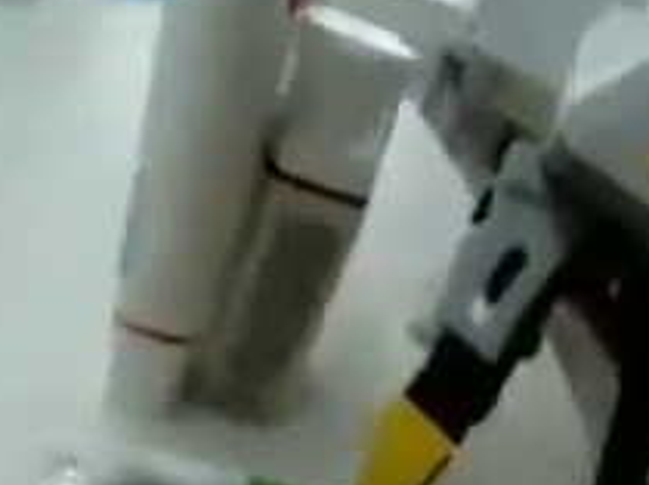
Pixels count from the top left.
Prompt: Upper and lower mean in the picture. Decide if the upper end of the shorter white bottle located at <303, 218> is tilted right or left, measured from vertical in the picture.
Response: right

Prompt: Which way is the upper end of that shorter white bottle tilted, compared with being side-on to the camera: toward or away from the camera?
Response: toward

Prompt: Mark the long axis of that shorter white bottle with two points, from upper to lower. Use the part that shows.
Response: <361, 23> and <232, 413>

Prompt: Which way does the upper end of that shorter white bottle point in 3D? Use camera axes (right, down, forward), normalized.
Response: x=0.35, y=-0.89, z=-0.30

